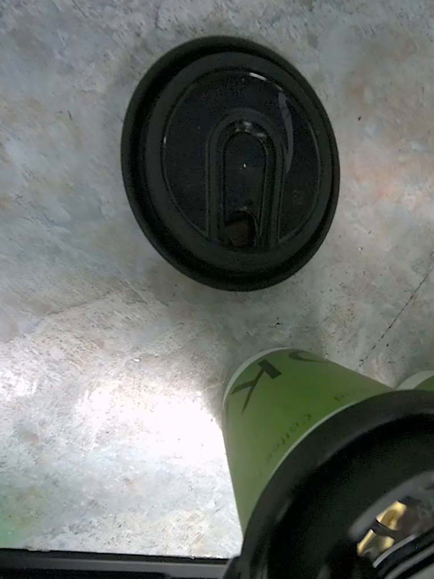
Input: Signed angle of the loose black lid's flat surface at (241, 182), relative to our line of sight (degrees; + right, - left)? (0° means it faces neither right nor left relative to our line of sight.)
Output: 12
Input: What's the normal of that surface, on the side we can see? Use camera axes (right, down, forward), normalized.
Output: x=0.14, y=0.09, z=-0.99
